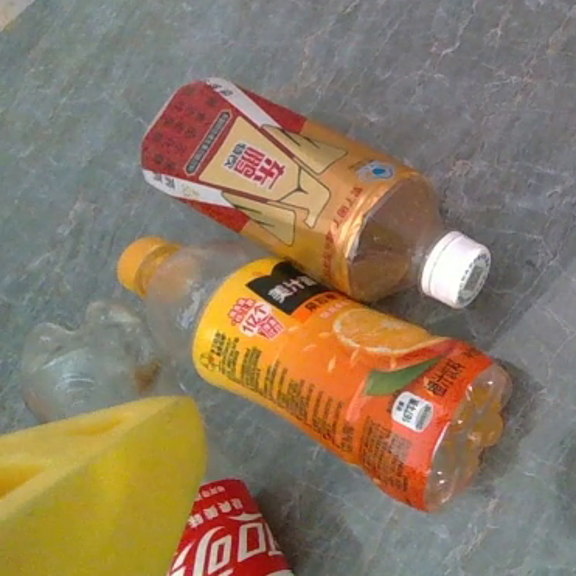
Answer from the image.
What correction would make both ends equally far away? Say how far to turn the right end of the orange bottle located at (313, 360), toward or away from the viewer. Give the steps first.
Ends: right (490, 458); left (123, 252)
Axis, left to right (right, down, forward): [0.68, 0.37, -0.63]
Result: Turn it 37 degrees away from the viewer.

